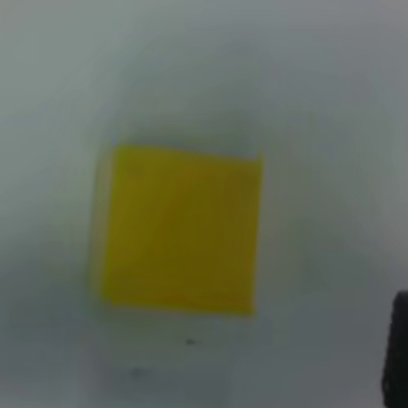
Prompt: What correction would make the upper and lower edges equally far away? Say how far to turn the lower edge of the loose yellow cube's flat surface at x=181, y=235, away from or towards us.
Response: turn it away from us by 1°

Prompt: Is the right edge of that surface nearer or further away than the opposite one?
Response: further away

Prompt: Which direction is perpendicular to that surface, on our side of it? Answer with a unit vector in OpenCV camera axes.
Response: [0.25, -0.06, -0.97]

